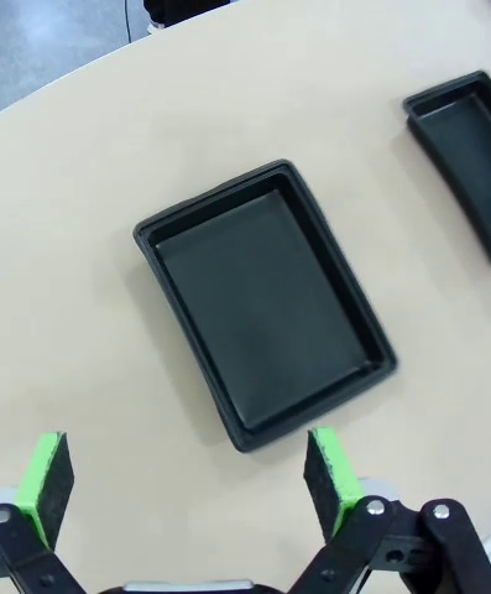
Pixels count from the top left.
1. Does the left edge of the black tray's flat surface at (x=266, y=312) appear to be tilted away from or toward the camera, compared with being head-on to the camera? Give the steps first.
Normal (right, down, forward): (0.09, -0.15, -0.98)
Result: toward the camera
